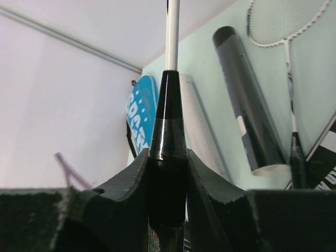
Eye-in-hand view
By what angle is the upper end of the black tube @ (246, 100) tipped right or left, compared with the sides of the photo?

Left by 17 deg.

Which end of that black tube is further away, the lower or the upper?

The upper end.

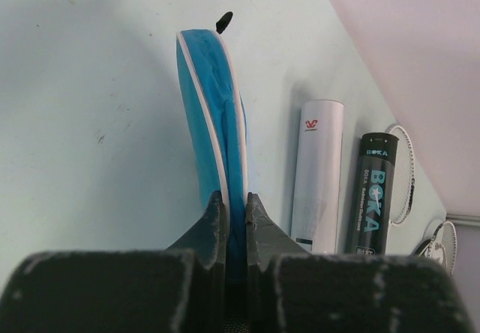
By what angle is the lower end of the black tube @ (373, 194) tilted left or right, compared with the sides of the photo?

Left by 6 deg.

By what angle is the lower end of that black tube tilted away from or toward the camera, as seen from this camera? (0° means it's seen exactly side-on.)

Toward the camera by 12 deg.

